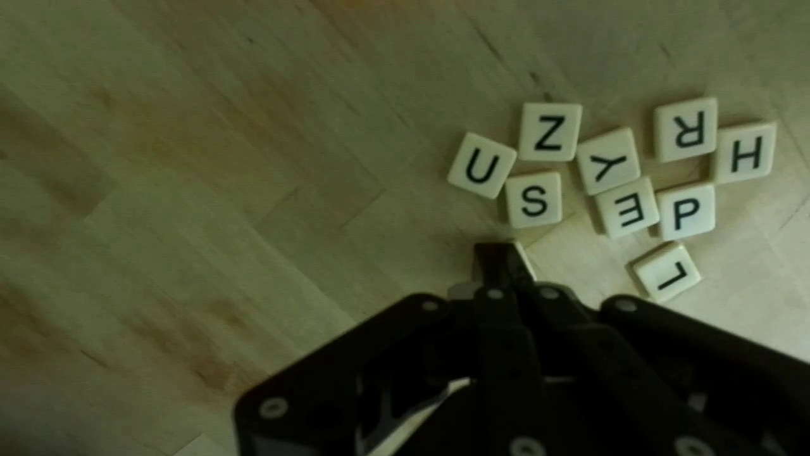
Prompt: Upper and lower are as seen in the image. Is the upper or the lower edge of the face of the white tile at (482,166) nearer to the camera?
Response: upper

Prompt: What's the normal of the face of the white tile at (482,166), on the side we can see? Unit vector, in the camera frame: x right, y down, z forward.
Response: [0.00, 0.38, -0.93]

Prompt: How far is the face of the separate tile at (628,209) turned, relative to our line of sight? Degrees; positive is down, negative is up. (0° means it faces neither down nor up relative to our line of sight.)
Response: 23

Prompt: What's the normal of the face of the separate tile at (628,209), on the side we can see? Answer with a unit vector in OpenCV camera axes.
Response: [0.00, 0.39, -0.92]

